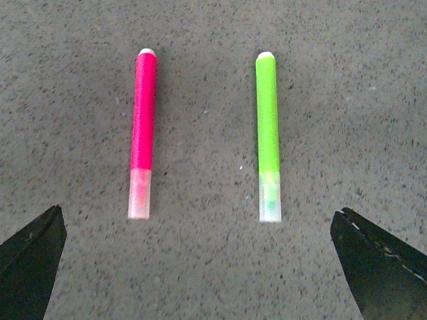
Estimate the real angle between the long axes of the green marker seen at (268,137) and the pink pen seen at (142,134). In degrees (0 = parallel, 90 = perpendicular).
2°
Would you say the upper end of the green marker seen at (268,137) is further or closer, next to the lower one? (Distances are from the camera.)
Further
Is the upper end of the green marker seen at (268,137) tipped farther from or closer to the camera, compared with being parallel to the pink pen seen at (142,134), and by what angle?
Closer by 2°
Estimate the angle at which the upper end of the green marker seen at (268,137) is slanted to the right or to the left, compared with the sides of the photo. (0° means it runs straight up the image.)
Left by 2°
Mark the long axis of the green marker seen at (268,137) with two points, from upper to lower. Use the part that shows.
(265,52) and (270,222)
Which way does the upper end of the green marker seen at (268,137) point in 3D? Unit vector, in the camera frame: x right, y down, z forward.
x=0.00, y=-0.99, z=0.14
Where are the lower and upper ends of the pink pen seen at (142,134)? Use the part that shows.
(137,218) and (148,49)
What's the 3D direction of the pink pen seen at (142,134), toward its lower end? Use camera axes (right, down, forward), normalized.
x=-0.01, y=0.98, z=-0.17
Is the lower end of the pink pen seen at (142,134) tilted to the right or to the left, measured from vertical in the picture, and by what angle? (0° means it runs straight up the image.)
Left by 3°
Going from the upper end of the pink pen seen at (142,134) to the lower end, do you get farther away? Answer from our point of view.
Nope
